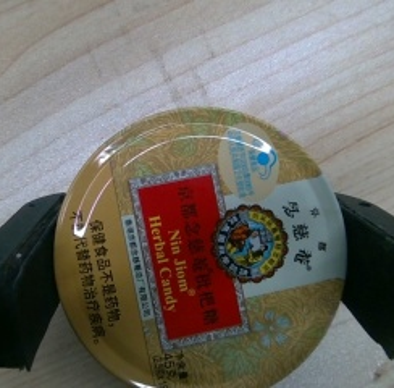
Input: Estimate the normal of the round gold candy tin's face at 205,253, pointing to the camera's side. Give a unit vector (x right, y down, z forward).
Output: [0.14, -0.04, -0.99]
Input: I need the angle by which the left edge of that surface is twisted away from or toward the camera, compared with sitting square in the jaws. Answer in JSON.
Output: {"direction": "toward", "degrees": 2}
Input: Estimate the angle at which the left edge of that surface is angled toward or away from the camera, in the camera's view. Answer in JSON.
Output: {"direction": "toward", "degrees": 9}
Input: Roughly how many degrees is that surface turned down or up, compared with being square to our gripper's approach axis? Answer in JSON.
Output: {"direction": "up", "degrees": 20}
